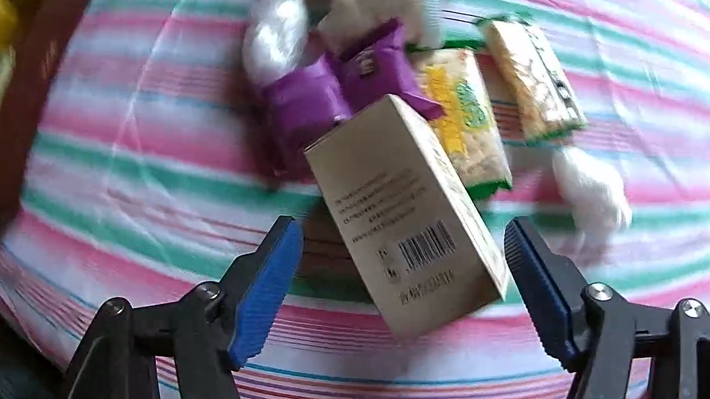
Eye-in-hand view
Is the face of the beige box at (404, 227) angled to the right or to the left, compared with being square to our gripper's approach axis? Left
